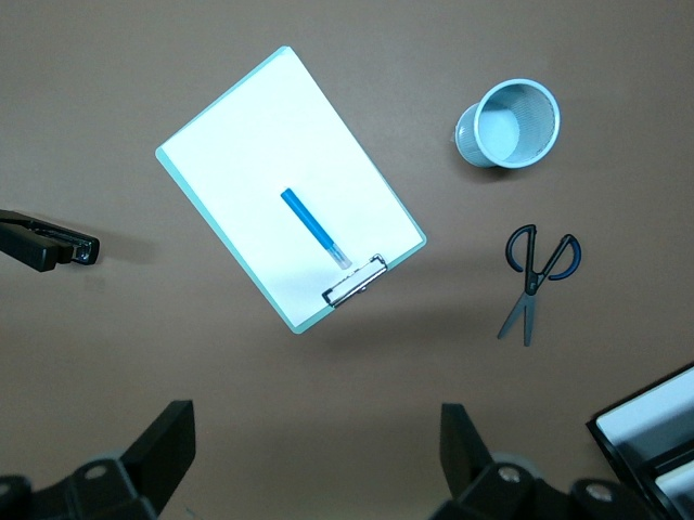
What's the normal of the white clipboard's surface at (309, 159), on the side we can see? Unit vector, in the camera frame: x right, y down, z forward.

x=-0.05, y=0.15, z=-0.99

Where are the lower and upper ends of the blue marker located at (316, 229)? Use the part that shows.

(347, 267) and (284, 190)

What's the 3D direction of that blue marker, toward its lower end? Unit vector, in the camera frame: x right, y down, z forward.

x=0.63, y=0.76, z=0.15

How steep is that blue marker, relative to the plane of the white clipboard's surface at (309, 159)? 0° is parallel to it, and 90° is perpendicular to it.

4 deg

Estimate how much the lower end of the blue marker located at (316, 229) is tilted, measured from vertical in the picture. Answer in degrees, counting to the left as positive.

-40

